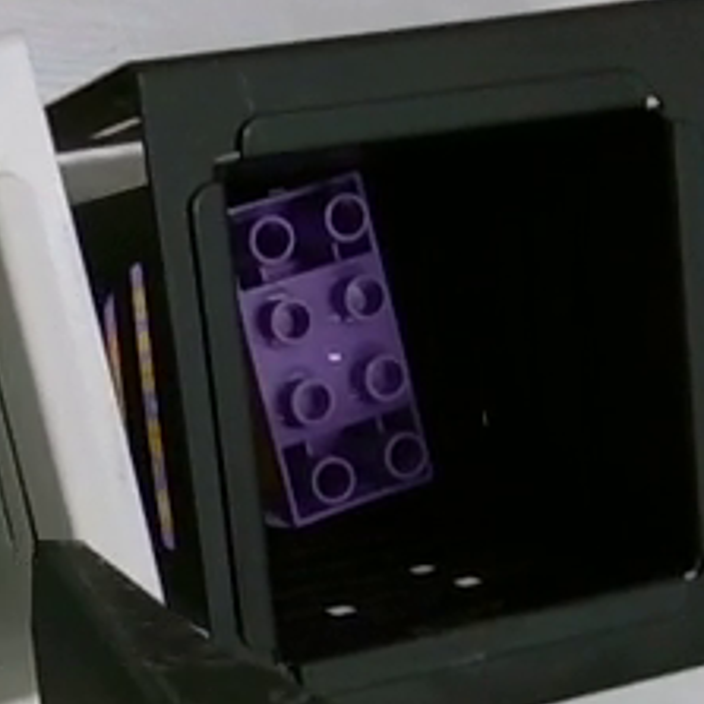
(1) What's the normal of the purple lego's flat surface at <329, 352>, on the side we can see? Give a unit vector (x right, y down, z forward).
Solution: x=0.51, y=-0.01, z=-0.86
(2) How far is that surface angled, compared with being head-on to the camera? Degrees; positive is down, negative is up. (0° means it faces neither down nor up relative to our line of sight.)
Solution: -1
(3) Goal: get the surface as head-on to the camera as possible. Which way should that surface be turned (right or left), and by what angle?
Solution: turn it 30° left
